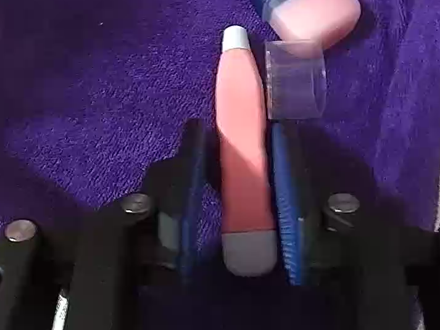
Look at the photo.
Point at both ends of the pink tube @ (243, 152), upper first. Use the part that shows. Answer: (234, 27) and (251, 276)
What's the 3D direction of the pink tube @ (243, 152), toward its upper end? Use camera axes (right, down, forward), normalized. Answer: (-0.04, -0.96, 0.28)
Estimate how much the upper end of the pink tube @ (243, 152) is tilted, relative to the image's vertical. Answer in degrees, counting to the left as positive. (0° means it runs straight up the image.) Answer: 4
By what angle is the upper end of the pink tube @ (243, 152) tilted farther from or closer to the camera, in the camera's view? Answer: 20 degrees farther
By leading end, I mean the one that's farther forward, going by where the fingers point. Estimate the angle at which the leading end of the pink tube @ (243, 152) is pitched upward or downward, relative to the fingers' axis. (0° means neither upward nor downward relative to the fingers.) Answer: 39 degrees up
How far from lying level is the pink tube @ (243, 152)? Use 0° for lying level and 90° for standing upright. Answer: 3 degrees
